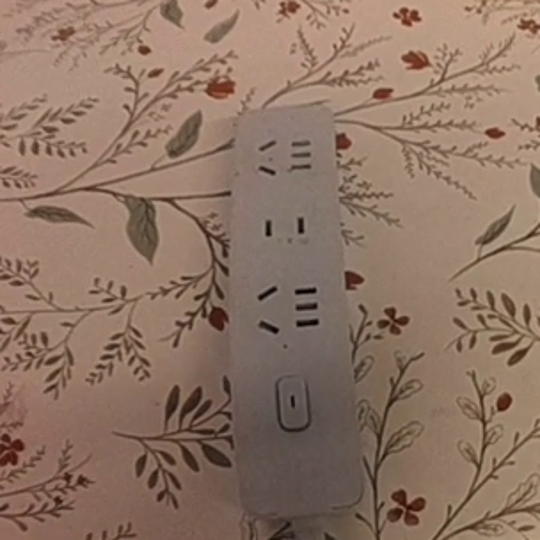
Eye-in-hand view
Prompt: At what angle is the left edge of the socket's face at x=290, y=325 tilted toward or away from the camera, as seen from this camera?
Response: away by 5°

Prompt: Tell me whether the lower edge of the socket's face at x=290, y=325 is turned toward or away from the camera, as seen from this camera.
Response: toward

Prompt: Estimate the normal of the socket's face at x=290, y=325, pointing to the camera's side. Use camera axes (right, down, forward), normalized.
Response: (-0.11, -0.47, -0.87)

